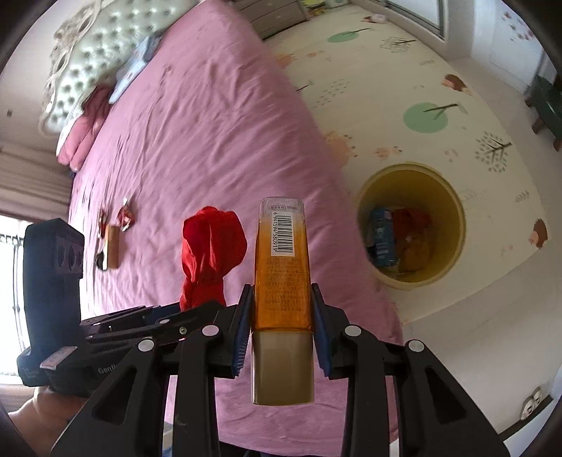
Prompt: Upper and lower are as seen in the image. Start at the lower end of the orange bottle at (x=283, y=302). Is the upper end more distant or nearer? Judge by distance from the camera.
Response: More distant.

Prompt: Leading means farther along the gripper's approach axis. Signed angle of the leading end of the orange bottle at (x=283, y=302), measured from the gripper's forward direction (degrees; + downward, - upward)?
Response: -45

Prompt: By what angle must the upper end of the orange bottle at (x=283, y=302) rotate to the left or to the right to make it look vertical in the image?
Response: Turn it 1° to the left.

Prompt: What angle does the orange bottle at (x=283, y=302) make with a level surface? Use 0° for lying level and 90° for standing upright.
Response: 20°.

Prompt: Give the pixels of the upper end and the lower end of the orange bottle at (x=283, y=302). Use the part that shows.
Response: (x=284, y=197) and (x=281, y=405)

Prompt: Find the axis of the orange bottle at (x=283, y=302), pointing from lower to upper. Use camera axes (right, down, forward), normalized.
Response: [0.02, -0.85, 0.53]

